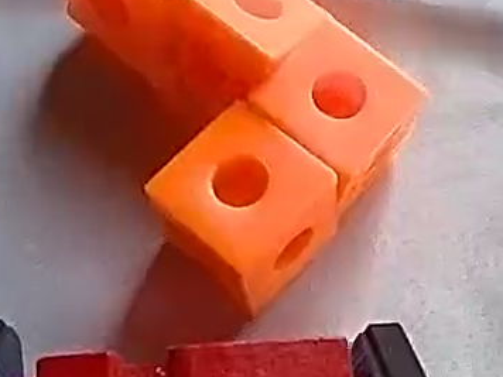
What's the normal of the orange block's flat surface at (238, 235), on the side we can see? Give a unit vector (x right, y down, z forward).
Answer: [-0.03, -0.40, -0.92]
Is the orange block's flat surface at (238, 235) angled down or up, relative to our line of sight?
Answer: Up
